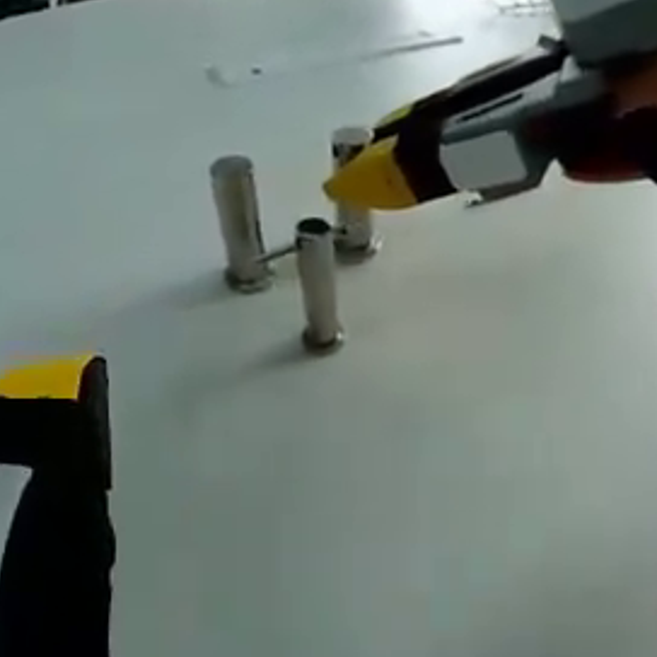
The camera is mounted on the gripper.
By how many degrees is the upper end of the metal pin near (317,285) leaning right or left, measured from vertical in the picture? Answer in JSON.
{"direction": "left", "degrees": 6}

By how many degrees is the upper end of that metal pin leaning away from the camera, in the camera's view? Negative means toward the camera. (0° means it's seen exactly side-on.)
-45

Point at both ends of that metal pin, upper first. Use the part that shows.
(311,218) and (325,352)

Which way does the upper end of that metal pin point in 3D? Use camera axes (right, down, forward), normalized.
x=-0.06, y=-0.66, z=-0.75

